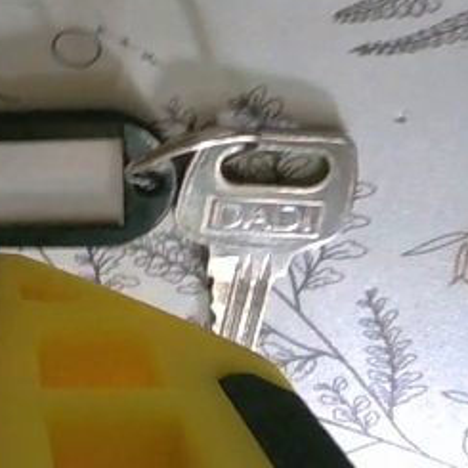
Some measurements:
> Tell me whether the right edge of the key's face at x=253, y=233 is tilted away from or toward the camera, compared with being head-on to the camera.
away from the camera
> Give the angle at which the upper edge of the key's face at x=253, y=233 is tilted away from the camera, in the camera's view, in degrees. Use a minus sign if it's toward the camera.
-42
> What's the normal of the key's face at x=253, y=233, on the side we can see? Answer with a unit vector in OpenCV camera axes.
x=0.26, y=0.64, z=-0.72
